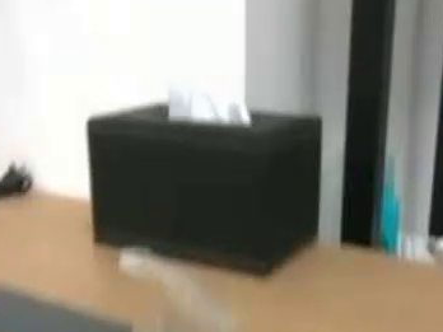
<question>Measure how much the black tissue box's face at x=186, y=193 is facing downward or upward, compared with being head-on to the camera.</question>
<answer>Down by 12 deg</answer>
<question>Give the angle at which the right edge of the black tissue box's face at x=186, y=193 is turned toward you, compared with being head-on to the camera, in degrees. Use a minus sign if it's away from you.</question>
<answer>33</answer>
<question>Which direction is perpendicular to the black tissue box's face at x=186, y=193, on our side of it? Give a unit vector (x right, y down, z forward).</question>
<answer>(-0.50, 0.14, -0.86)</answer>
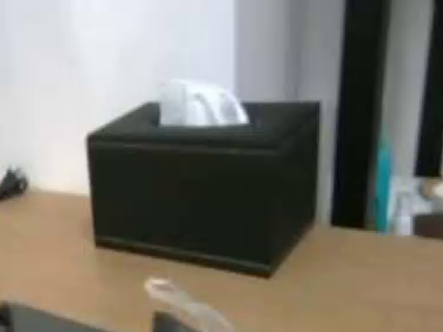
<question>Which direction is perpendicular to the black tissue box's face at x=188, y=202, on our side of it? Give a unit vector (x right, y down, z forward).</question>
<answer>(-0.41, 0.24, -0.88)</answer>
